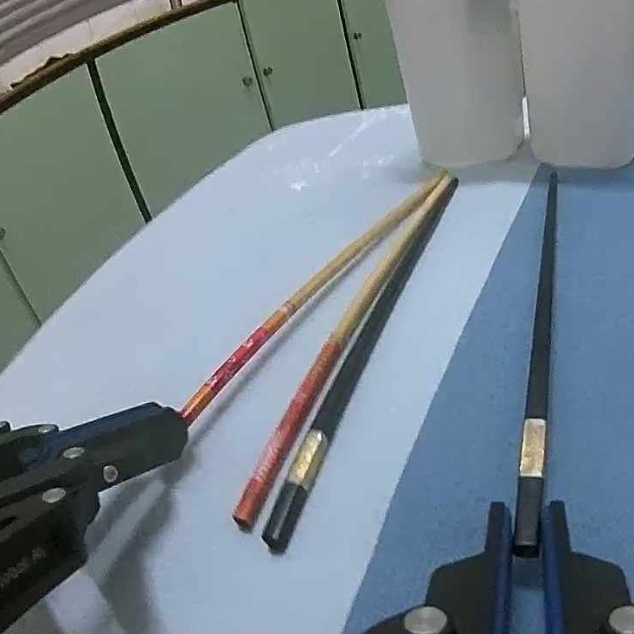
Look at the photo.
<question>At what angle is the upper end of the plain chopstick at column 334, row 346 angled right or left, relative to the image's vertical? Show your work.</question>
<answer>Ends: upper column 448, row 177; lower column 237, row 525
Result: right by 31 degrees</answer>
